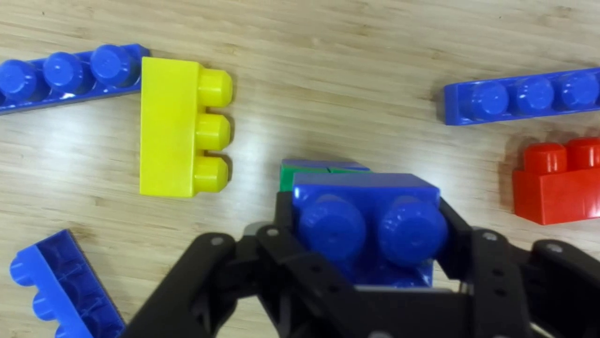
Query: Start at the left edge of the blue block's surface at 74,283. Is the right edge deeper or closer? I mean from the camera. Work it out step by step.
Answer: Normal (right, down, forward): [0.90, -0.40, -0.17]
Result: Deeper.
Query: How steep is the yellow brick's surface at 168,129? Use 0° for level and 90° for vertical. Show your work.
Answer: Normal (right, down, forward): [0.06, 0.16, -0.99]
Up: [0.02, 0.15, -0.99]
Result: 2 degrees.
